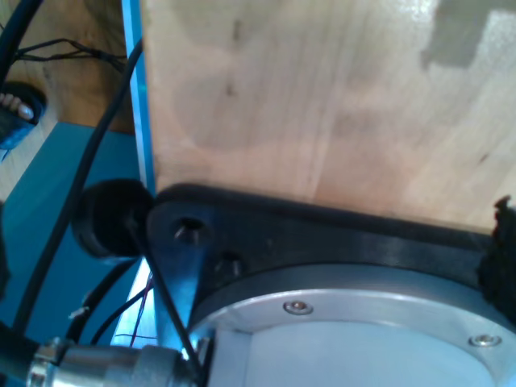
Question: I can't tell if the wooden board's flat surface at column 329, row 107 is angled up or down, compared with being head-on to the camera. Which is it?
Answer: down

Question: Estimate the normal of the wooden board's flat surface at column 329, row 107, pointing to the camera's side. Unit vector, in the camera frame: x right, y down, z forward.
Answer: [-0.13, 0.70, -0.70]

